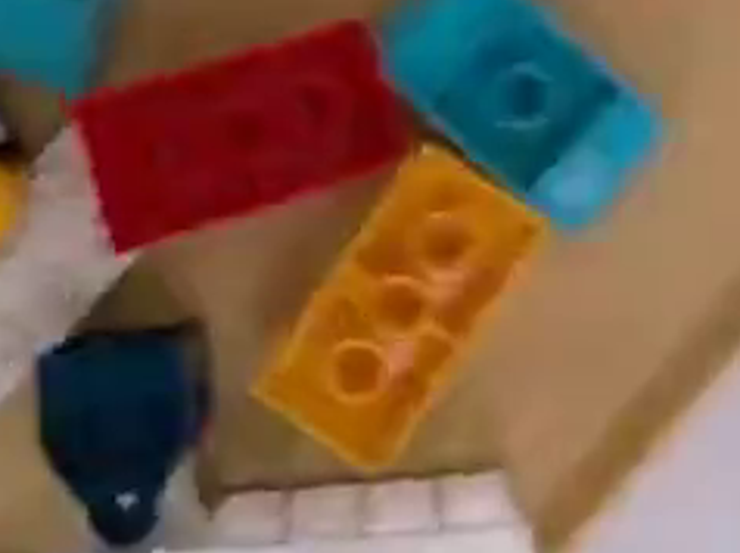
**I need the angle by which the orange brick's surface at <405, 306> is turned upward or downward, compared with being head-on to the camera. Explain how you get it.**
Normal (right, down, forward): [-0.02, 0.22, -0.98]
Result: 14° down

